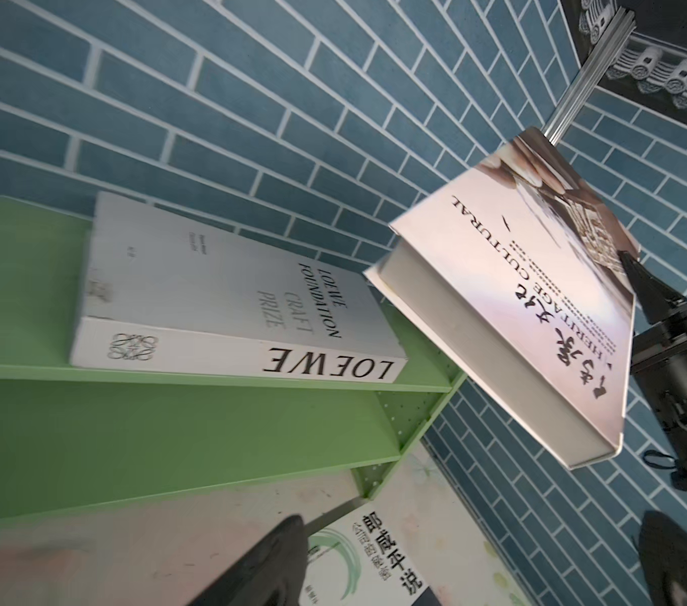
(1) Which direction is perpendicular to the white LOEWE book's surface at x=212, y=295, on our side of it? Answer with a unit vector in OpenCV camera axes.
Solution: x=0.44, y=-0.77, z=-0.46
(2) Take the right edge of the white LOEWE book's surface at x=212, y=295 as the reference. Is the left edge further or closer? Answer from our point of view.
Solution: Closer.
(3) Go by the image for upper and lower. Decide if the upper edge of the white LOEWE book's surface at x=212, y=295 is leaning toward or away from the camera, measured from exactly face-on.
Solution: Away from the camera.
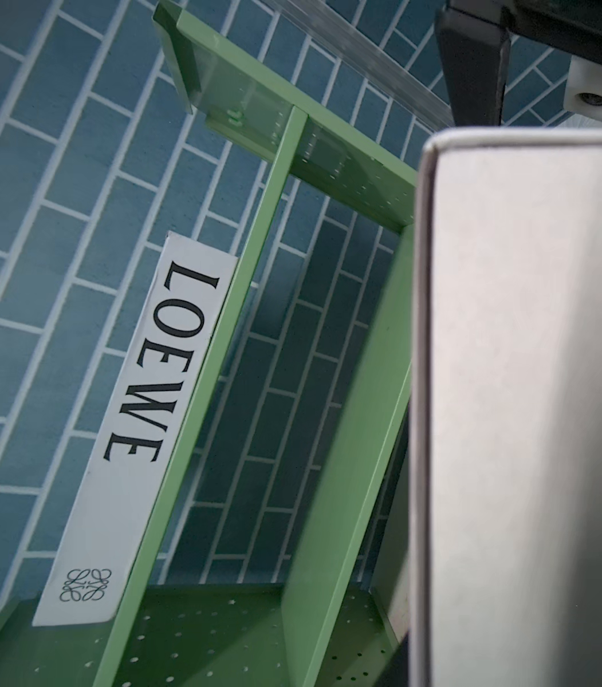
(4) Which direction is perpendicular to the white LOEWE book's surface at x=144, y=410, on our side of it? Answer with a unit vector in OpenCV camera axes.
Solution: x=0.08, y=0.12, z=-0.99
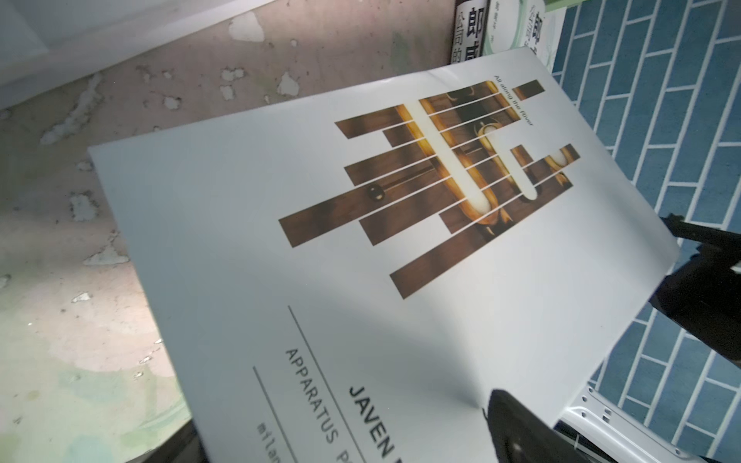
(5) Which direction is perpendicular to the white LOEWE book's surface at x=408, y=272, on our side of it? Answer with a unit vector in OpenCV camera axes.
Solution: x=0.33, y=-0.45, z=-0.83
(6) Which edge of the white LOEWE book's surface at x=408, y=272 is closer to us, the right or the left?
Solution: The left edge.
